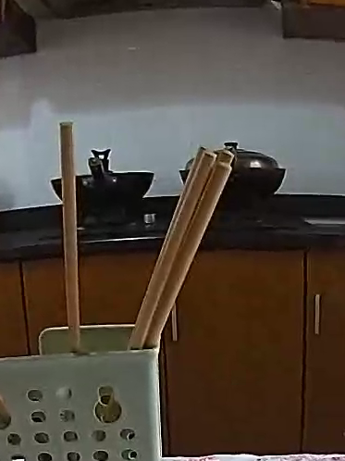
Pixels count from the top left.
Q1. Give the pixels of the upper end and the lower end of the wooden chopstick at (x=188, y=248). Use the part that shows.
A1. (x=228, y=151) and (x=149, y=347)

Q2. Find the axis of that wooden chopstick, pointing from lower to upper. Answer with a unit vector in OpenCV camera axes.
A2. x=0.33, y=-0.87, z=-0.36

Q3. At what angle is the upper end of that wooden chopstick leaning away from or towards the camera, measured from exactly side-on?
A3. 23° towards.

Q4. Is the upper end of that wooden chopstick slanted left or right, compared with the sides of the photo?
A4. Right.

